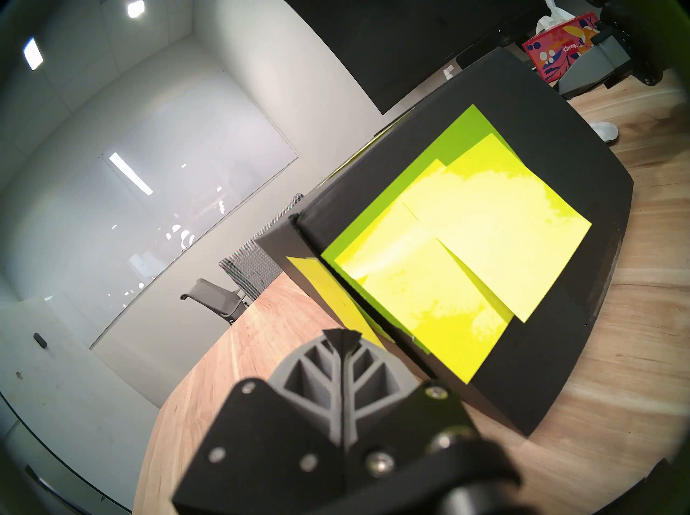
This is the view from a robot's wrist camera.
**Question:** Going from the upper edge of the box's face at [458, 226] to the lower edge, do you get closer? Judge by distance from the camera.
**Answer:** Yes

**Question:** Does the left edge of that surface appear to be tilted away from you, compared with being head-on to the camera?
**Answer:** No

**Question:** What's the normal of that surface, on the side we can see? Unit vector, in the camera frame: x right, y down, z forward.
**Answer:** [0.12, -0.21, -0.97]

